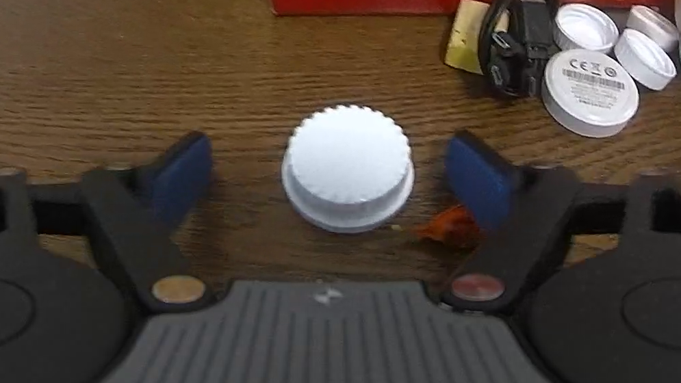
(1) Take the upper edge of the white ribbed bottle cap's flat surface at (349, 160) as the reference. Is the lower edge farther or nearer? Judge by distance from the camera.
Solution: nearer
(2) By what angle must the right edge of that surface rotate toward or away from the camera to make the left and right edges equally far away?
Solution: turn it 2 degrees toward the camera
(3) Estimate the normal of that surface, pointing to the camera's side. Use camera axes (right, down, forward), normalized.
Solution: (0.02, -0.47, -0.88)
